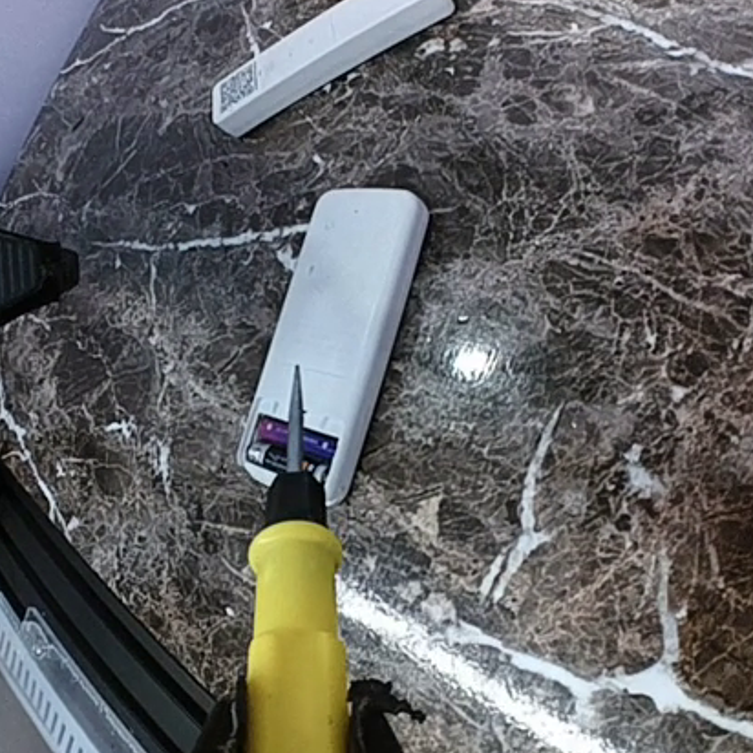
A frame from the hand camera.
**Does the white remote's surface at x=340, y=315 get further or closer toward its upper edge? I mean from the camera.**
further

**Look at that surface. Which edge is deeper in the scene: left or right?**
left

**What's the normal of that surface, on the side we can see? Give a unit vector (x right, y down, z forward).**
[-0.52, -0.23, -0.82]

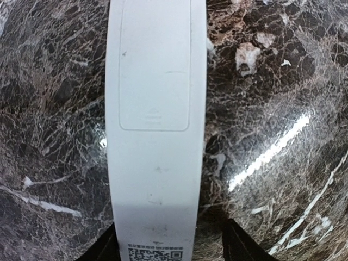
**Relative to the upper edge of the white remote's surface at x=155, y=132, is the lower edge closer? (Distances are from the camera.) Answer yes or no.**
no

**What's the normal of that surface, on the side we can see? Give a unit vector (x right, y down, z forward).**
[0.01, 0.16, -0.99]

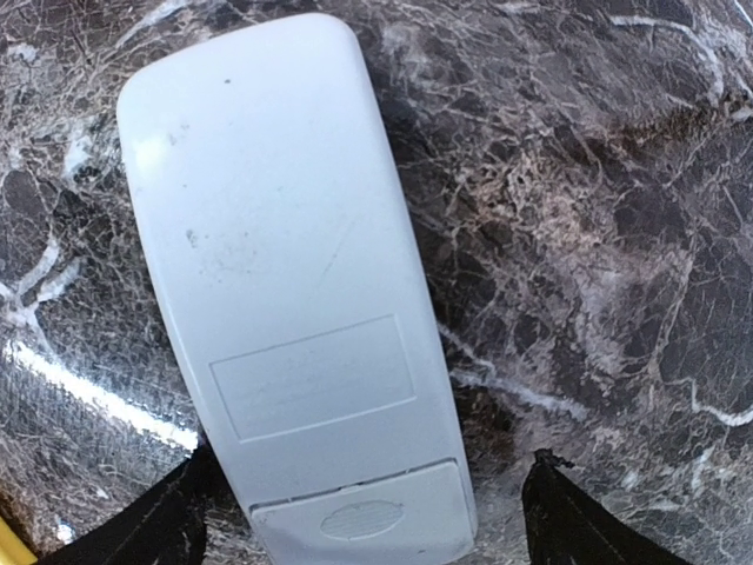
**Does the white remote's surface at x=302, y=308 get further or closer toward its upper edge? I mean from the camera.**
closer

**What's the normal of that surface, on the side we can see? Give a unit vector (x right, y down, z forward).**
[0.10, 0.10, -0.99]

